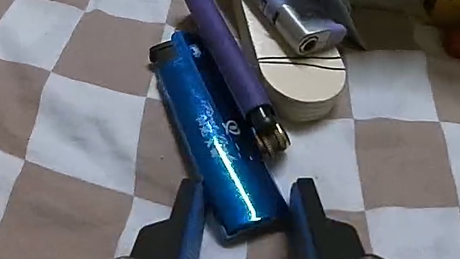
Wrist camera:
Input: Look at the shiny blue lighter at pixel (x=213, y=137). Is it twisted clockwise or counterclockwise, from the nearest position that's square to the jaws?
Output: Counterclockwise.
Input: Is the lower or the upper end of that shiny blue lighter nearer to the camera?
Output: Lower.
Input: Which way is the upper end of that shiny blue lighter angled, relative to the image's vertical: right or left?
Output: Left.
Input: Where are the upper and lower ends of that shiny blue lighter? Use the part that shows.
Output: (x=168, y=34) and (x=260, y=238)
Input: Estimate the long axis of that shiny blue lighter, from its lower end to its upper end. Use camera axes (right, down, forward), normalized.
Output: x=-0.39, y=-0.81, z=0.43
